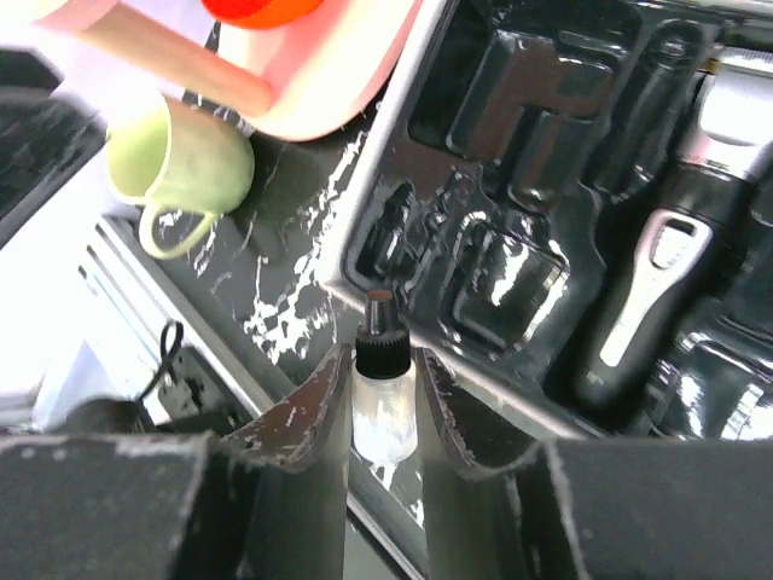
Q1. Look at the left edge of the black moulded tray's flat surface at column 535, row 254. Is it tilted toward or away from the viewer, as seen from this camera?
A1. away

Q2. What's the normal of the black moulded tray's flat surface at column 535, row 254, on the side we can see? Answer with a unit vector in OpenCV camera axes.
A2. x=-0.48, y=-0.03, z=-0.87

